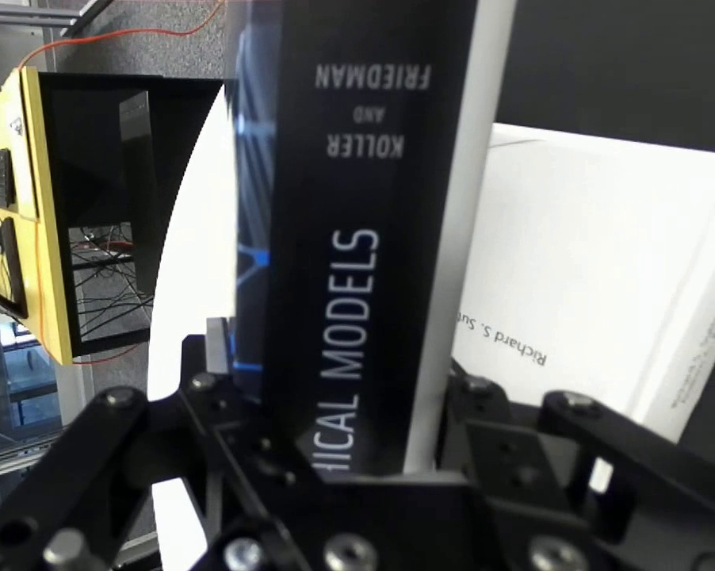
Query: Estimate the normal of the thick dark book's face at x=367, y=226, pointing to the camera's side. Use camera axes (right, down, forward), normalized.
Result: [0.23, 0.36, -0.90]
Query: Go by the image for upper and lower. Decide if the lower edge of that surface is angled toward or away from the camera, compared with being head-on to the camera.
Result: Away.
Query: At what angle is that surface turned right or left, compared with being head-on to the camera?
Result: 15° right.
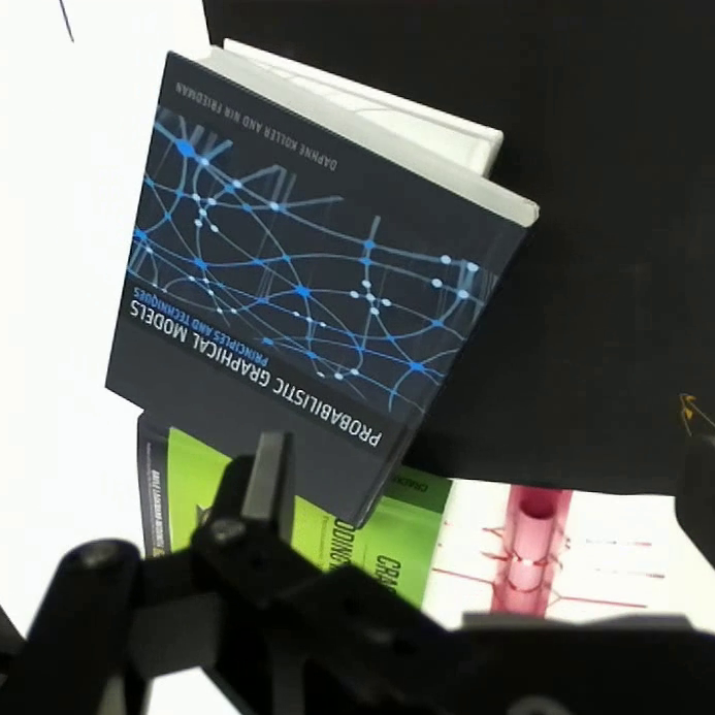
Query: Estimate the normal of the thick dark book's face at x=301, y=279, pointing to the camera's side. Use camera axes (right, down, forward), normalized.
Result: [-0.35, 0.44, -0.82]
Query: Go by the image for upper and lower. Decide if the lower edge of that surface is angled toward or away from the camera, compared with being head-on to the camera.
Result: Away.
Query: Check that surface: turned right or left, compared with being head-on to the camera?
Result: Left.
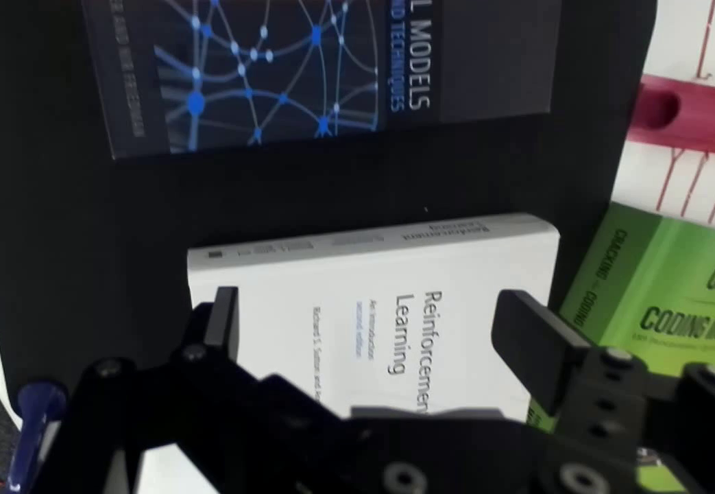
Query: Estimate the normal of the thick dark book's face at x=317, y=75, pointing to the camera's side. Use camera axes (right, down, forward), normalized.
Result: [0.31, 0.32, -0.90]
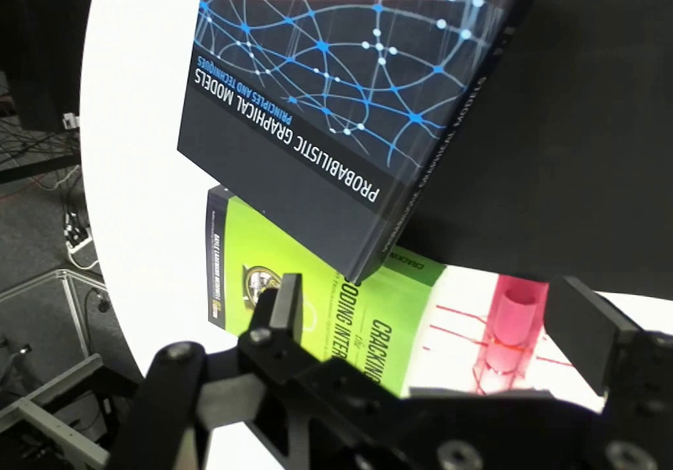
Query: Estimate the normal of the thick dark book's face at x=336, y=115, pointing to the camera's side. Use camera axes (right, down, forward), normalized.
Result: [-0.55, 0.36, -0.76]
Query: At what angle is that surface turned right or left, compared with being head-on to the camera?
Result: 34° left.
